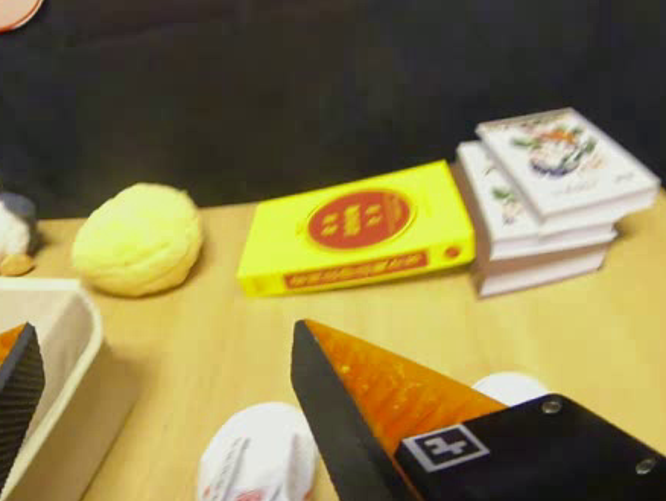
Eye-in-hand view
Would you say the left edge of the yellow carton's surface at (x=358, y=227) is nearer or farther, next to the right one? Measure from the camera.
Farther.
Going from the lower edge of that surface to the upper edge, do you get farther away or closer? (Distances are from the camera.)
Farther away.
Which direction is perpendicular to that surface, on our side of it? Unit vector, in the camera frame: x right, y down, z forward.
[-0.23, -0.73, -0.64]
